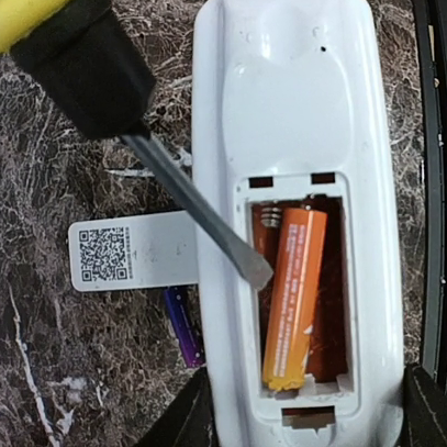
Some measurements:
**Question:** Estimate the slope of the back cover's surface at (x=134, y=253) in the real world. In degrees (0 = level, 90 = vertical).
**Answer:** 1 degree

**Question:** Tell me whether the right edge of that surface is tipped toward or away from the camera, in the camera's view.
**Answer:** toward the camera

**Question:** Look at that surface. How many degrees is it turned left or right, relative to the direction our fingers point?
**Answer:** 8 degrees right

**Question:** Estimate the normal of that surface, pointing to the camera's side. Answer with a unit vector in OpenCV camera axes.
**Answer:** [-0.11, -0.08, -0.99]

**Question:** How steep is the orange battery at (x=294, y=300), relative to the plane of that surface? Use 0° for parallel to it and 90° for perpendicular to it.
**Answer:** 6 degrees

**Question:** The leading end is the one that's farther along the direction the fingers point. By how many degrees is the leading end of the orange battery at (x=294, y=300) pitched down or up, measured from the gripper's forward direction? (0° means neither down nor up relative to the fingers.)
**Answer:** 60 degrees up

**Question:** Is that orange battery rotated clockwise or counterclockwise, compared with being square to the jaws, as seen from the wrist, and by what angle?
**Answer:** 9 degrees clockwise

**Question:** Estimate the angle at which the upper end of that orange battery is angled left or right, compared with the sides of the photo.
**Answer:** 7 degrees right

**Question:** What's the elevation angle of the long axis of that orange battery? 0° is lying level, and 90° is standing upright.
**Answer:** 6 degrees

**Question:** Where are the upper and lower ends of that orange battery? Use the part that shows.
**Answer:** (x=305, y=207) and (x=282, y=392)

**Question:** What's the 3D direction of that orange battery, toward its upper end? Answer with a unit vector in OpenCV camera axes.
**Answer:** [0.13, -0.99, -0.03]

